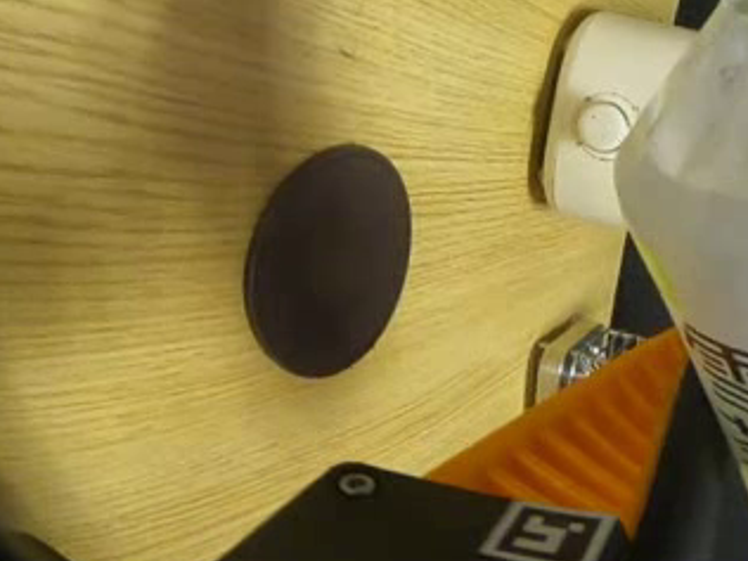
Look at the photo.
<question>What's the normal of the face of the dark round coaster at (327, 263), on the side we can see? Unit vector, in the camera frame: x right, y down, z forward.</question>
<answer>[0.78, 0.27, -0.56]</answer>
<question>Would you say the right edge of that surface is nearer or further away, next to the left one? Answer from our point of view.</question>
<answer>further away</answer>
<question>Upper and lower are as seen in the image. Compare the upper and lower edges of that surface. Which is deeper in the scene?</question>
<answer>the lower edge</answer>
